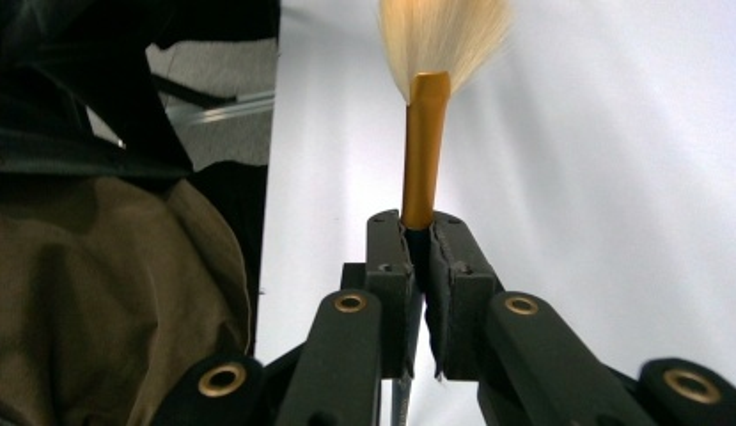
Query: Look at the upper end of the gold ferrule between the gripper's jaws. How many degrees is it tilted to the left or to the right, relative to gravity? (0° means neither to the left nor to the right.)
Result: right by 12 deg
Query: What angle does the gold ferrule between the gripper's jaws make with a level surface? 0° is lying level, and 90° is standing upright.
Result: 64 deg
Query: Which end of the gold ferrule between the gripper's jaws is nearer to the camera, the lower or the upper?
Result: upper
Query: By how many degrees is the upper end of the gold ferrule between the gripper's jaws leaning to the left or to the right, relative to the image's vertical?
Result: right by 5 deg
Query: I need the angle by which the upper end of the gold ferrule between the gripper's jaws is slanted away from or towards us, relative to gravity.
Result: away by 24 deg
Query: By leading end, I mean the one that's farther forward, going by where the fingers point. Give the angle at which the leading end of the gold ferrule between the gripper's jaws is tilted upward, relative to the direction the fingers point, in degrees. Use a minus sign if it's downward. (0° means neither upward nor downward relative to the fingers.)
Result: -73
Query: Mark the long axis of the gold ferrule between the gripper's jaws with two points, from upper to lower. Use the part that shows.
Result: (429, 72) and (415, 229)
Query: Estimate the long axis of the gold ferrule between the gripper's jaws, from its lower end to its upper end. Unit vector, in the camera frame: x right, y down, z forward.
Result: x=0.00, y=-0.82, z=-0.57
